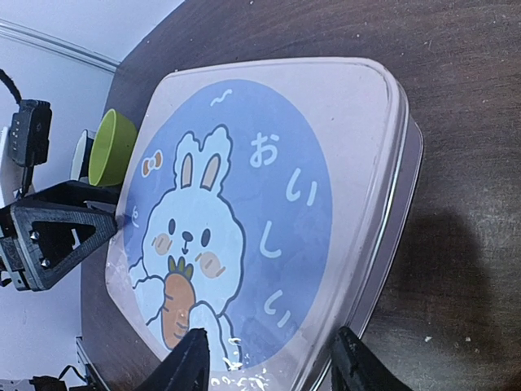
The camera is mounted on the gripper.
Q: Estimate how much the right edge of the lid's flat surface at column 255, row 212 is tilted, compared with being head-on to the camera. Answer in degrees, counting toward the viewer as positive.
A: 40
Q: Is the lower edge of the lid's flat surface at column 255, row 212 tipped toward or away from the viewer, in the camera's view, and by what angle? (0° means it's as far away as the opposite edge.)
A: 7° toward the viewer.
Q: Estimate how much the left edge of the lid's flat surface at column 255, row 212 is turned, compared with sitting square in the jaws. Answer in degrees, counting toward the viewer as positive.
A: -37
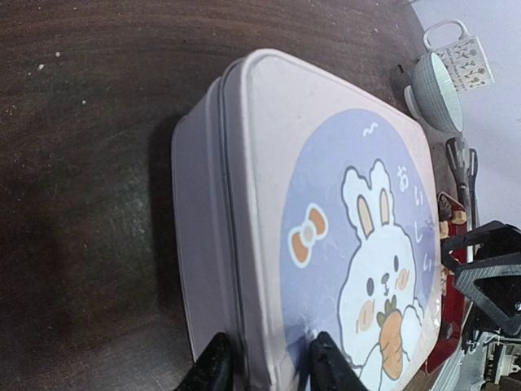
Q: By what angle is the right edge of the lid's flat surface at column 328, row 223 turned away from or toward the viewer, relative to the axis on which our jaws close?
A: 40° away from the viewer.
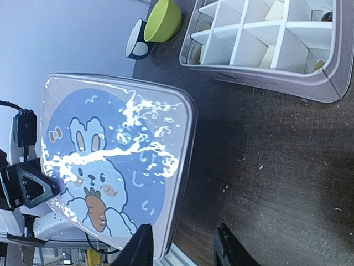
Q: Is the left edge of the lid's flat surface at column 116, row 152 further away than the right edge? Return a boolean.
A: True
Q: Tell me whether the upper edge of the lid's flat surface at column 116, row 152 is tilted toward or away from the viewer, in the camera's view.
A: Toward the viewer.
